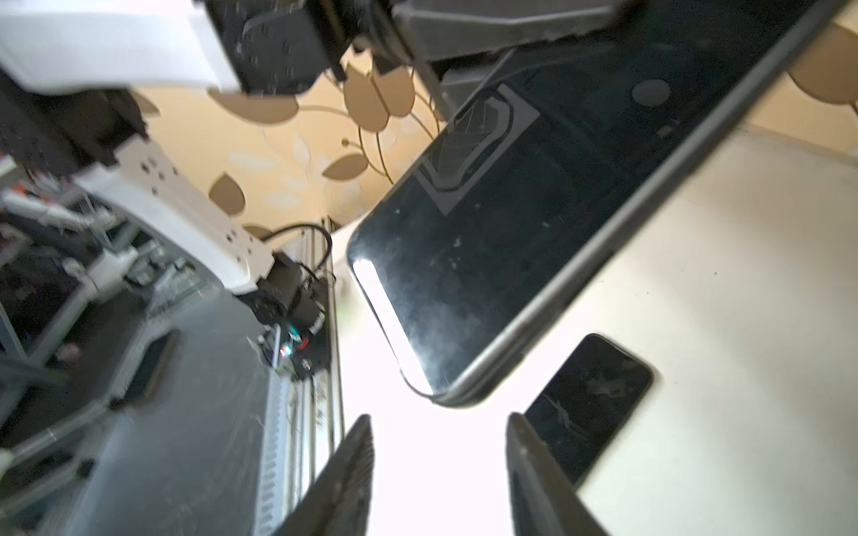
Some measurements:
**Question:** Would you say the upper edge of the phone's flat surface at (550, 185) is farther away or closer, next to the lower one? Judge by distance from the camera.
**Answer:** Farther away

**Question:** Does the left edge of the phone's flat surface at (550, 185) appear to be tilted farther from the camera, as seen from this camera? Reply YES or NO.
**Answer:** YES

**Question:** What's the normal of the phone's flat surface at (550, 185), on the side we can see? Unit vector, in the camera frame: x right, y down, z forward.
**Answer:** (-0.53, -0.38, -0.76)

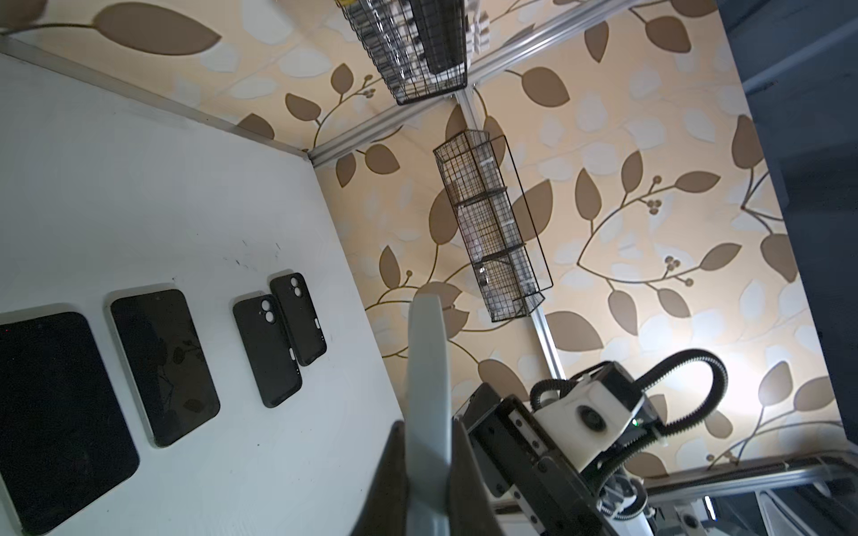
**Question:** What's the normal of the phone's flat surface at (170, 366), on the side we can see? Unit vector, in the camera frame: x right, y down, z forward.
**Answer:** (0.92, -0.30, -0.25)

